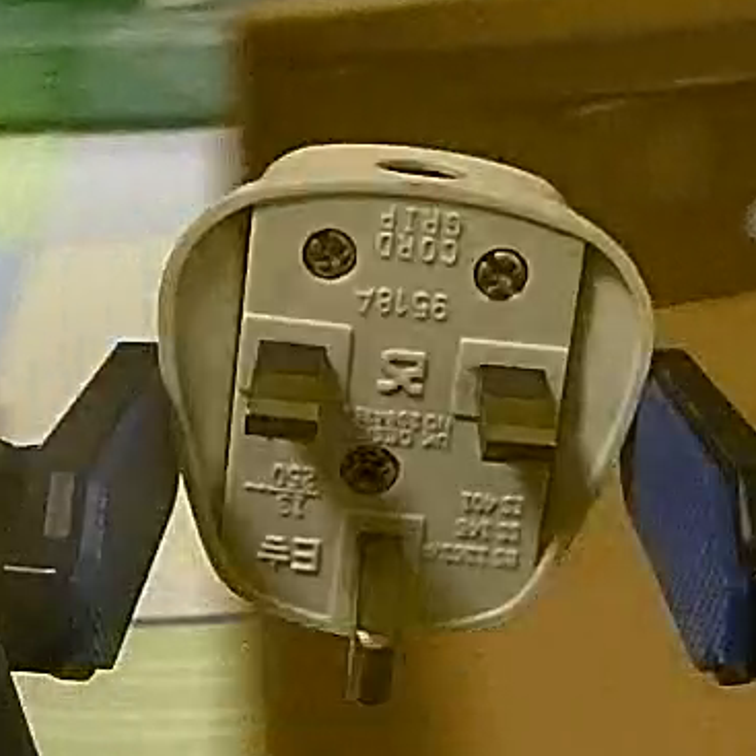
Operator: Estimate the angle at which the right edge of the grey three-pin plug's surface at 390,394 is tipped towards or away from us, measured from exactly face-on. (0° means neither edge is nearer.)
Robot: 1 degree towards us
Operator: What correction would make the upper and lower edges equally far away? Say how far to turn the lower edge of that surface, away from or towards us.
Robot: Turn it 13 degrees towards us
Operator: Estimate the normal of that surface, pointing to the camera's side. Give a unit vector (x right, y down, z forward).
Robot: [-0.03, 0.21, -0.98]
